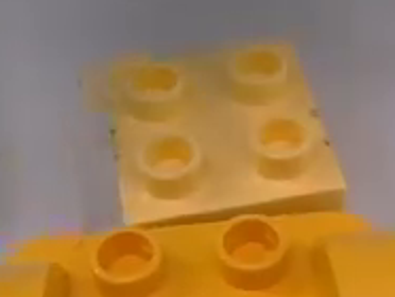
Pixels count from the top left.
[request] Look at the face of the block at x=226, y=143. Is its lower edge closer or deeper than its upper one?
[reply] closer
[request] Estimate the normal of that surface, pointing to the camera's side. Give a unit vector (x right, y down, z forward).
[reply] x=-0.07, y=-0.70, z=-0.71
